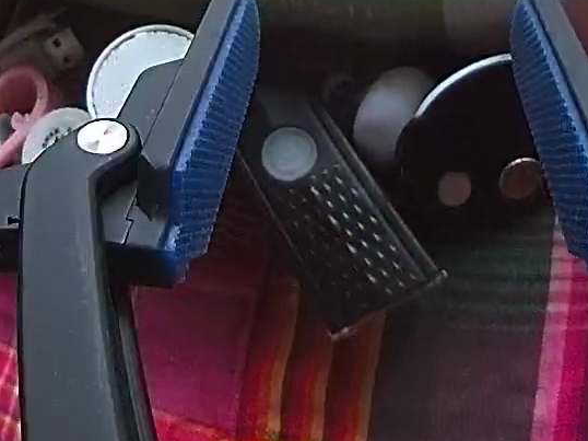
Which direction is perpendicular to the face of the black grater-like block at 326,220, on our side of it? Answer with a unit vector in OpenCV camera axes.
[-0.23, -0.20, -0.95]
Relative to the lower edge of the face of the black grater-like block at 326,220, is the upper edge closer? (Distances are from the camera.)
no
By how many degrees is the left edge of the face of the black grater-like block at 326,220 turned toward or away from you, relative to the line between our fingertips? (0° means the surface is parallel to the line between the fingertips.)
away from me by 7°
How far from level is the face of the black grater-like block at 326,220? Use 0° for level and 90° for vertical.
1°
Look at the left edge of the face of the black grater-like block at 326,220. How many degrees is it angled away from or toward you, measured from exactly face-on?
away from me by 11°
